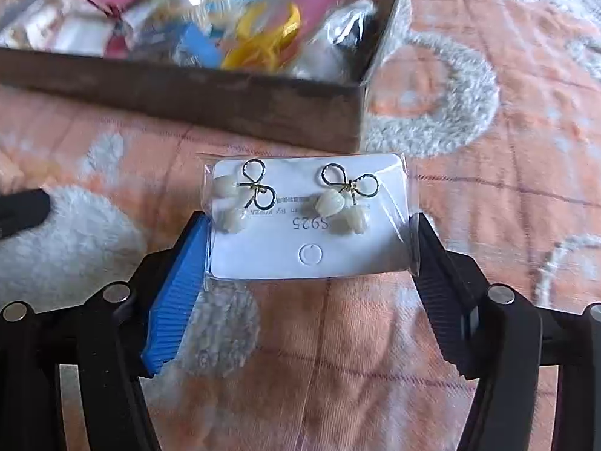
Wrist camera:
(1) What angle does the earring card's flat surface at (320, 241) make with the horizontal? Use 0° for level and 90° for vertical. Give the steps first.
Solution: Normal (right, down, forward): x=-0.13, y=-0.10, z=-0.99
Up: x=-0.08, y=-0.46, z=-0.89
Result: 22 degrees
